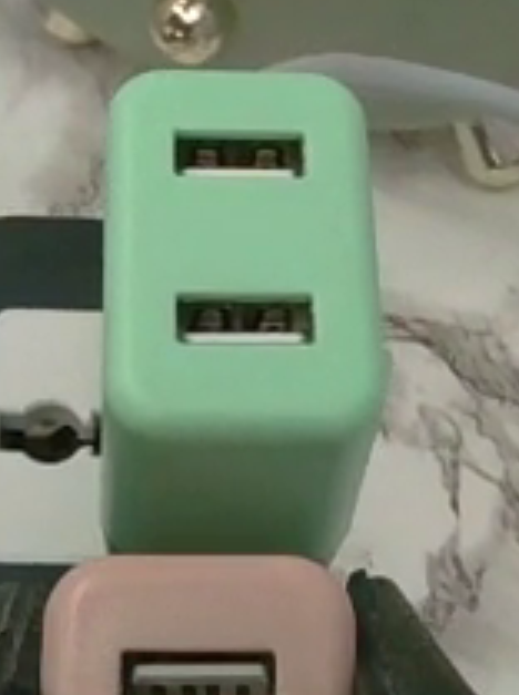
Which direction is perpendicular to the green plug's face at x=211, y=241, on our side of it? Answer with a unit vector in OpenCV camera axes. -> (0.00, -0.49, -0.87)
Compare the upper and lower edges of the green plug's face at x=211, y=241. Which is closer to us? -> The lower edge.
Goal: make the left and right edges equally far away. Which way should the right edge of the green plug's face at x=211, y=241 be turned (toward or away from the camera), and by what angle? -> Turn it away from the camera by 2 deg.
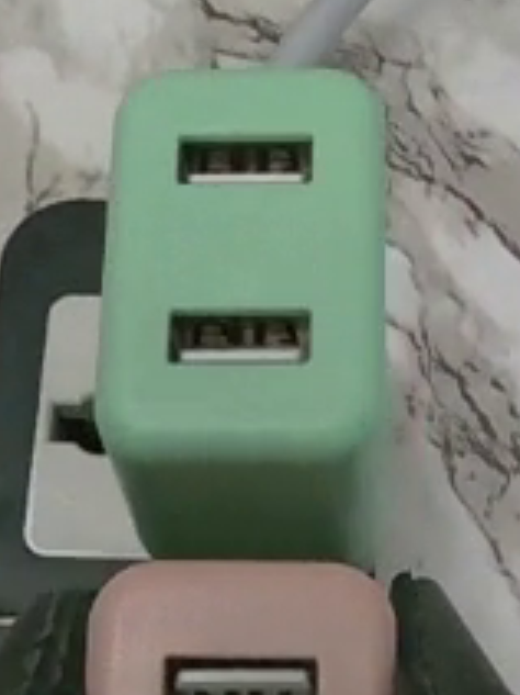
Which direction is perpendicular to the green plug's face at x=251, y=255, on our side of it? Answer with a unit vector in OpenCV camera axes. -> (-0.06, -0.36, -0.93)
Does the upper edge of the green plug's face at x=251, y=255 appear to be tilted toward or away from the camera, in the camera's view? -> Away from the camera.
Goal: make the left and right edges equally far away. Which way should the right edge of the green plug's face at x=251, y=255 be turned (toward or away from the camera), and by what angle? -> Turn it away from the camera by 4 deg.
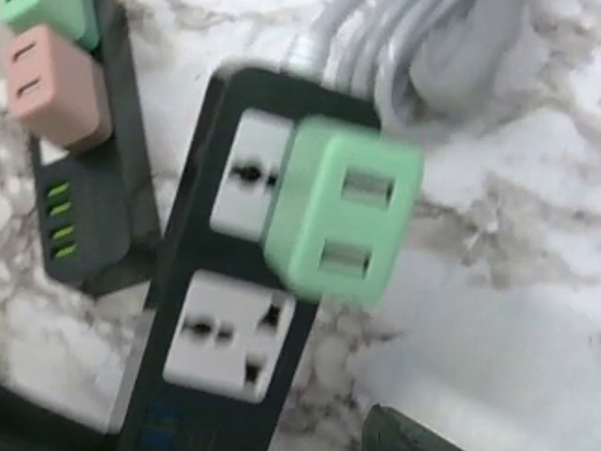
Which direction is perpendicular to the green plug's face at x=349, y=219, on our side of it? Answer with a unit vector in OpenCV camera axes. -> (0.18, 0.07, -0.98)
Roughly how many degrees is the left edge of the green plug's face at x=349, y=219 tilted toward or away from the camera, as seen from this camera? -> Toward the camera by 14 deg.
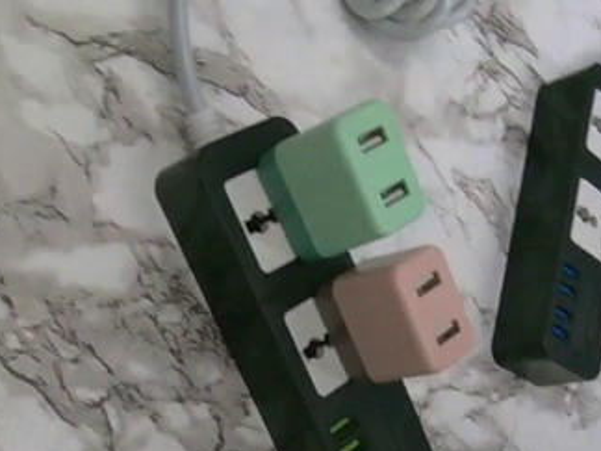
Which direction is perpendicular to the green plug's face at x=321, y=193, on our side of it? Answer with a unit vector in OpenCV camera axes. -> (-0.66, 0.40, -0.63)
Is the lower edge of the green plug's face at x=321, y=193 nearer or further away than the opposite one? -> Further away.
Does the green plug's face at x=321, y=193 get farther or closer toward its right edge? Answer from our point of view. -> Closer.
